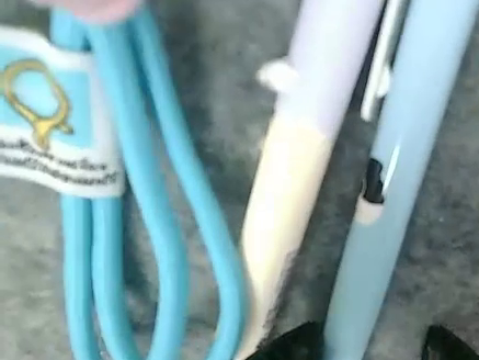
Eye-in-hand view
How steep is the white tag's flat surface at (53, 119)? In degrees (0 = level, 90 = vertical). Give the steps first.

Normal (right, down, forward): x=-0.23, y=0.32, z=-0.92
Up: x=-0.25, y=0.33, z=-0.91
Result: 1 degree

